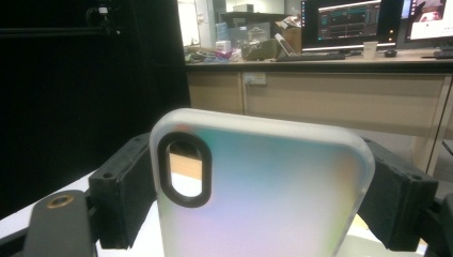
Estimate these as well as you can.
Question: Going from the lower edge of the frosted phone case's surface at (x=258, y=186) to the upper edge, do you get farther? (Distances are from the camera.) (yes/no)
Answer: No.

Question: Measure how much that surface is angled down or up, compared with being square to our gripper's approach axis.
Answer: 5 deg down.

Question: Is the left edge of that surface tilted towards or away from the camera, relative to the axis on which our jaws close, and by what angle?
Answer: 8 deg away from the camera.

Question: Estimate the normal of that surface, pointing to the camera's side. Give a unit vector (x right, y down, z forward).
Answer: x=-0.13, y=0.39, z=-0.91

